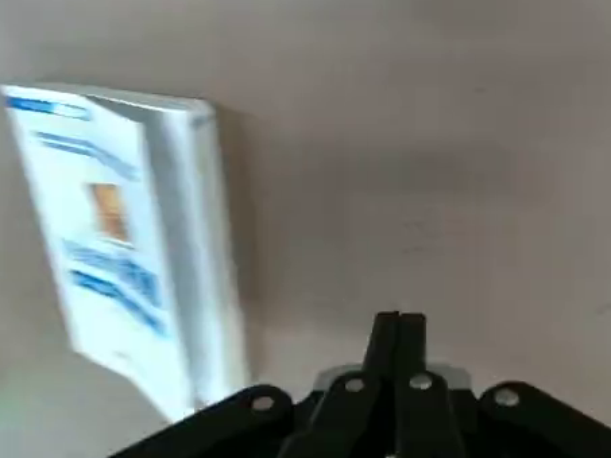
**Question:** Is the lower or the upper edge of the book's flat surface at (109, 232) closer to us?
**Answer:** The upper edge

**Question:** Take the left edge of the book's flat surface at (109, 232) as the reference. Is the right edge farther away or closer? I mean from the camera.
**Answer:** Closer

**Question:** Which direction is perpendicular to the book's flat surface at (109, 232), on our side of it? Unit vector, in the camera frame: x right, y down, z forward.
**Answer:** x=-0.54, y=0.40, z=-0.74

